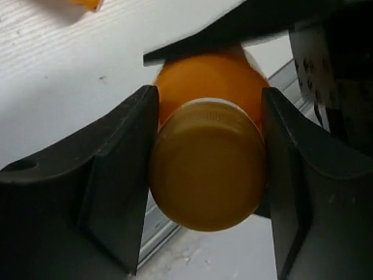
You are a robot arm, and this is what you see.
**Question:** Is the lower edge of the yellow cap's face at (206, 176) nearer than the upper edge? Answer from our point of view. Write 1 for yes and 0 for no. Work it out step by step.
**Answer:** Normal (right, down, forward): x=-0.04, y=0.26, z=-0.97
Result: 0

